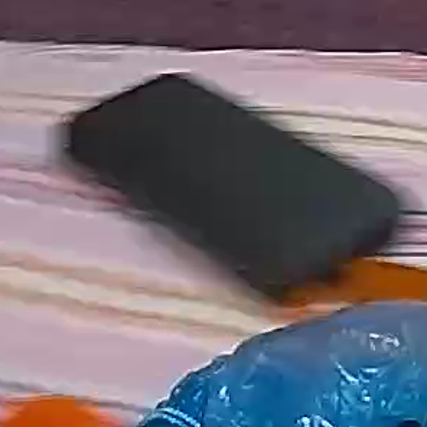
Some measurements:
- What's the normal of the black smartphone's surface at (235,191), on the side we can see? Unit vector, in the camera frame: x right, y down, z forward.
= [-0.05, -0.76, -0.65]
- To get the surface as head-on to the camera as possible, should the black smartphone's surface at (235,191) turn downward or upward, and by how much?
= turn it 51° downward
